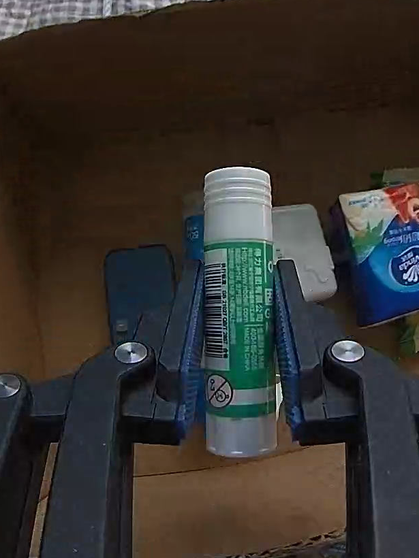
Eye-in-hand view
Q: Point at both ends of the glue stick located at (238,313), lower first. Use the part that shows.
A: (241,458) and (236,166)
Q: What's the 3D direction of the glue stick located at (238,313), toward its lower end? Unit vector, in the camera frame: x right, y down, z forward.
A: x=0.01, y=1.00, z=-0.04
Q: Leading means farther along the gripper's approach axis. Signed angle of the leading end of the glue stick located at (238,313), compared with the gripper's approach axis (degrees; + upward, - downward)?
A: 57
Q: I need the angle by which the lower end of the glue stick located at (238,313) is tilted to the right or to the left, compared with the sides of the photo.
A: to the right by 1°
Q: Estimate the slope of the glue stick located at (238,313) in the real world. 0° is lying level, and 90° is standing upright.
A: 10°
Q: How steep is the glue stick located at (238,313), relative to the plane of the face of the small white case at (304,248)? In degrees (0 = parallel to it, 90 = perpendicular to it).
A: 12°
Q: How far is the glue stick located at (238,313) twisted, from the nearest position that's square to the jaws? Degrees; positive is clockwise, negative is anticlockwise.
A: -1
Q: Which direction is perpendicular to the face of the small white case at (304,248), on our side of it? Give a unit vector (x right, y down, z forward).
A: x=0.22, y=-0.24, z=-0.95
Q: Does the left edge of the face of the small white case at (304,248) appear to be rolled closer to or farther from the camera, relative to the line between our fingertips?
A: closer to the camera
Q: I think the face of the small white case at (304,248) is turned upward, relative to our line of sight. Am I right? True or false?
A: true
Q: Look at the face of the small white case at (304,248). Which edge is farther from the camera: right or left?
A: the right edge
